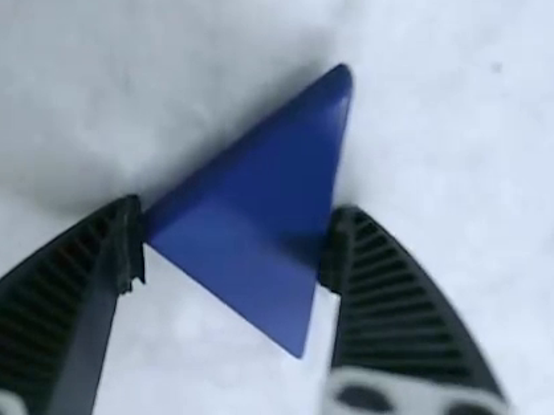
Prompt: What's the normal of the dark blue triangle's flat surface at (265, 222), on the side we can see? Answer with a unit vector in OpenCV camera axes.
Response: (0.11, 0.64, -0.76)

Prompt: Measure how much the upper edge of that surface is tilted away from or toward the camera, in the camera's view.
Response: 41° toward the camera

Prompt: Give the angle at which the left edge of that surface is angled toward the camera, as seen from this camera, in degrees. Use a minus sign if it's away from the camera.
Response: 7

